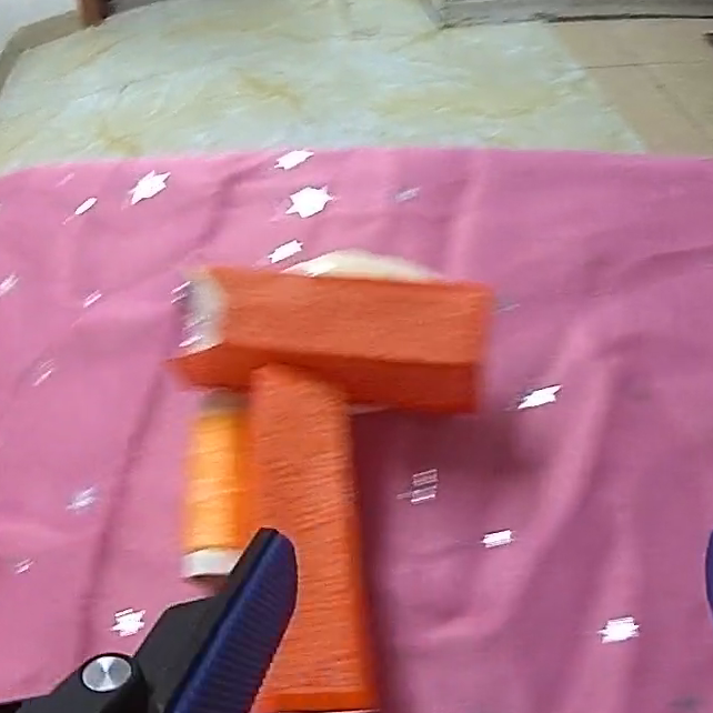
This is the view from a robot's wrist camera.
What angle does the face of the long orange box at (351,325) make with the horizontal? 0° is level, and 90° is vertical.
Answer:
19 deg.
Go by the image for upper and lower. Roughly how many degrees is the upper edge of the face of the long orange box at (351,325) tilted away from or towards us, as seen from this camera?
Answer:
20 deg away from us.
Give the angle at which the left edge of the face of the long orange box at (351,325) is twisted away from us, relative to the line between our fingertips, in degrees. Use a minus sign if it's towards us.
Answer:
-3
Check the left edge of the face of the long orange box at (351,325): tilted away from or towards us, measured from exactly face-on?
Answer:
Away from us.
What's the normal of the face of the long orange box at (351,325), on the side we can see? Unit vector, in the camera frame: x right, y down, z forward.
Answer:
[-0.13, -0.29, -0.95]
